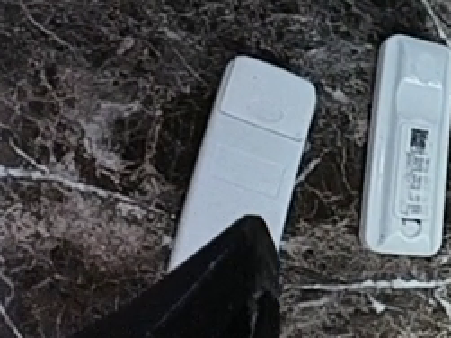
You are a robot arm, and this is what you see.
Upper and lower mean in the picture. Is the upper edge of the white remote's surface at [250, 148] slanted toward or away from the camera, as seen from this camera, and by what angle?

2° away.

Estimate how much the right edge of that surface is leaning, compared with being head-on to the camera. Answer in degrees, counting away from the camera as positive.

12

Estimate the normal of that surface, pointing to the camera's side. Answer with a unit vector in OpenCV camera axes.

[0.16, -0.01, -0.99]

